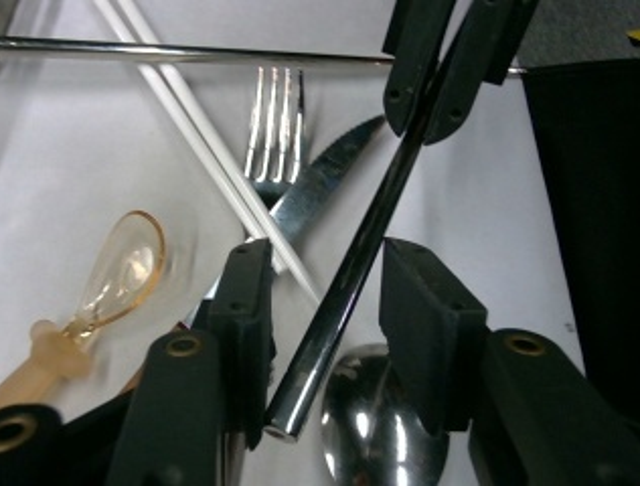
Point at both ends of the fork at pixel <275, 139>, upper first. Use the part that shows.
<283, 67> and <269, 207>
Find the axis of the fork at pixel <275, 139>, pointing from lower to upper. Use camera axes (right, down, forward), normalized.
(0.04, -0.90, 0.44)
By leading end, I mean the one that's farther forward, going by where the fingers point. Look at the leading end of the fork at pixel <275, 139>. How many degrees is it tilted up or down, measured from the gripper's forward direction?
47 degrees up
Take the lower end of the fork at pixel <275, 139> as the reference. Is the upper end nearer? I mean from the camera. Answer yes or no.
no
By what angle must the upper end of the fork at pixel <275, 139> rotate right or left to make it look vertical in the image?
turn it 6 degrees left
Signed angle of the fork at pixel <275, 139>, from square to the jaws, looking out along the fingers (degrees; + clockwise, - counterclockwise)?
5
